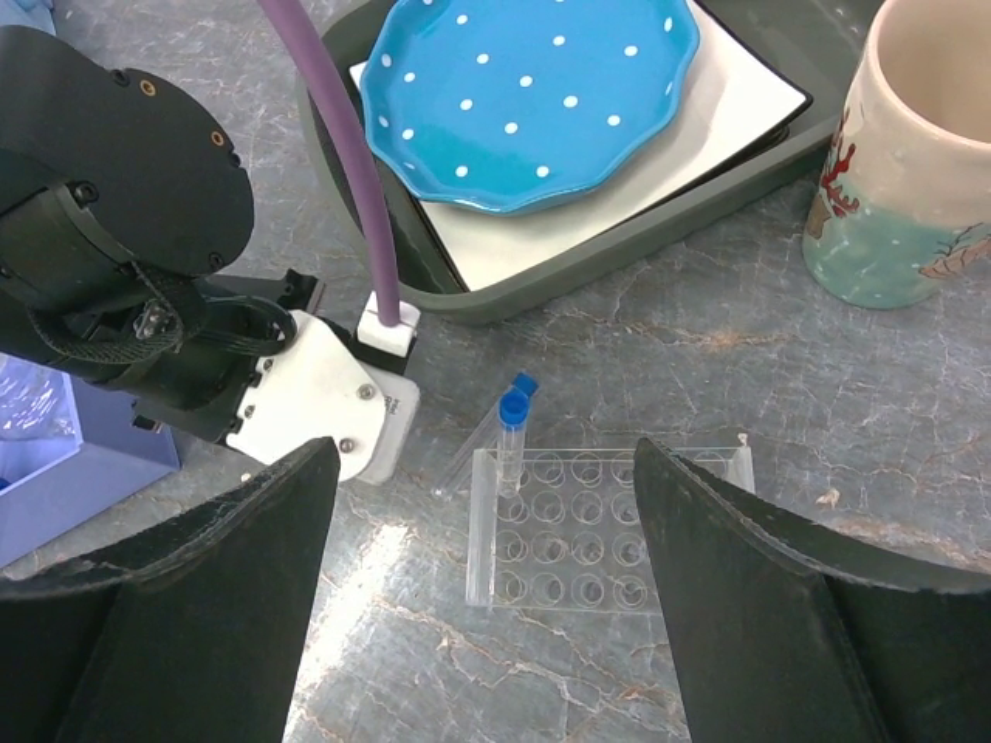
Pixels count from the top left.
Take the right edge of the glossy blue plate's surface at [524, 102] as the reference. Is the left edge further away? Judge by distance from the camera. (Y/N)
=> Y
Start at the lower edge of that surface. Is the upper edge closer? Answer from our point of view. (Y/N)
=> N
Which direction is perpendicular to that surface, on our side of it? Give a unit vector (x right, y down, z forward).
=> x=-0.26, y=-0.27, z=-0.93
